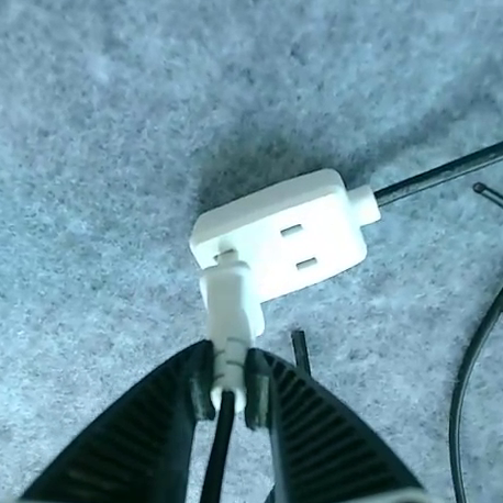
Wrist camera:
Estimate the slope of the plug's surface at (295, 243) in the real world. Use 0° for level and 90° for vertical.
3 degrees
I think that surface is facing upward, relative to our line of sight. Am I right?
No
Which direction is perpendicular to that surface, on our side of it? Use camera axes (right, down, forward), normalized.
[-0.06, 0.50, -0.86]
